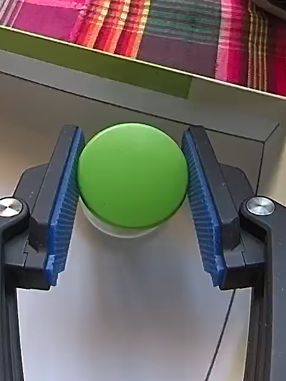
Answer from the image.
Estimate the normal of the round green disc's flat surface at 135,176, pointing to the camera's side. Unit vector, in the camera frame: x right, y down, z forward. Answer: (0.09, -0.19, -0.98)
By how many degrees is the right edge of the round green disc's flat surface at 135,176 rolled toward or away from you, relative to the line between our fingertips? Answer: away by 3 deg
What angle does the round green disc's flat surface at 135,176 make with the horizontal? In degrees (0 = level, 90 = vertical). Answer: 5 deg
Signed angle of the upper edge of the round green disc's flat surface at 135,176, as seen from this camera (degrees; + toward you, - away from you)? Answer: -13
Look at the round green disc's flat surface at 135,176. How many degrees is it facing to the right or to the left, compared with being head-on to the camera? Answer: right by 4 deg
